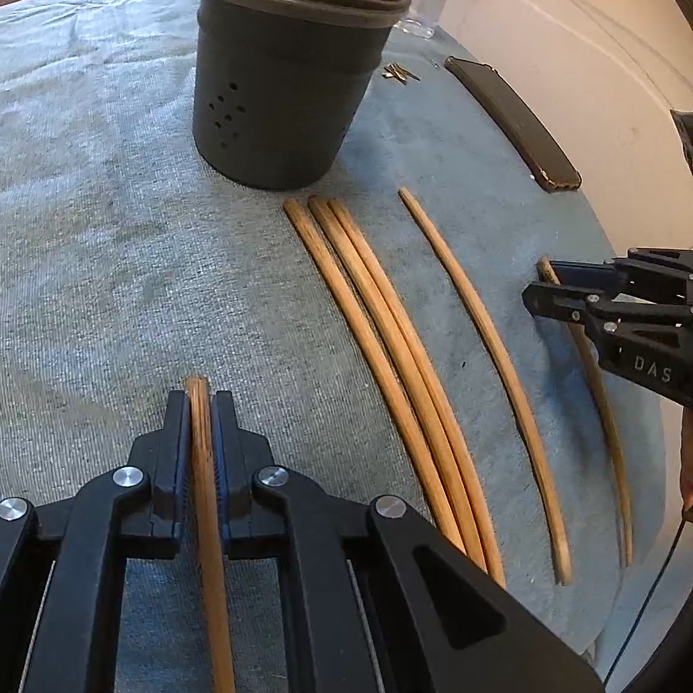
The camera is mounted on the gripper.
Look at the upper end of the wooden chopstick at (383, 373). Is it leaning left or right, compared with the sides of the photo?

left

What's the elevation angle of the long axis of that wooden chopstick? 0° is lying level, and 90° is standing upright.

0°

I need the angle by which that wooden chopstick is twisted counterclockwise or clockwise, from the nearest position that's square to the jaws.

27° counterclockwise

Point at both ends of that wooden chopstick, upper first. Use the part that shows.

(286, 199) and (455, 555)

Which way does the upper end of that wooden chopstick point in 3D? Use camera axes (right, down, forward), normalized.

(-0.46, -0.88, 0.10)

